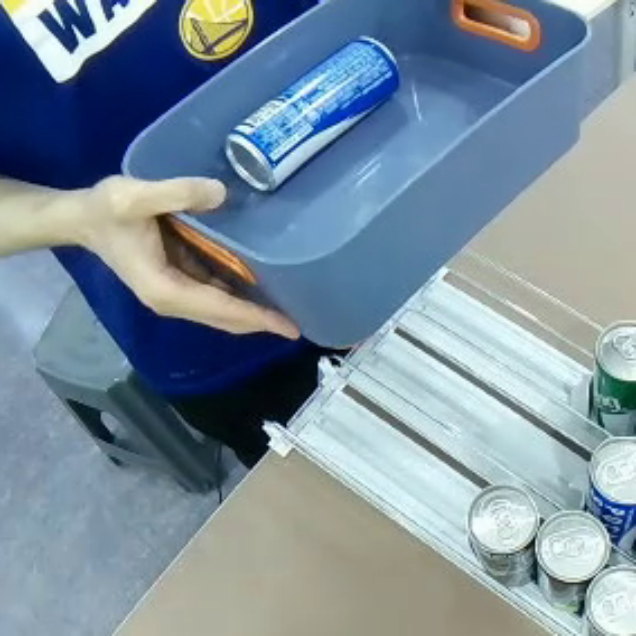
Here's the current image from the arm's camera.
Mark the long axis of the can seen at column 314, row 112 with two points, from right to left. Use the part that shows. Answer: column 393, row 56 and column 236, row 172
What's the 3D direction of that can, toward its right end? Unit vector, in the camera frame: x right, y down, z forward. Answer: [0.71, -0.65, 0.27]
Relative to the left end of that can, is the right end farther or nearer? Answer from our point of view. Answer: farther
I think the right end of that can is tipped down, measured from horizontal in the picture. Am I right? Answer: nope
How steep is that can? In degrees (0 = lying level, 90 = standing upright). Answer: 4°
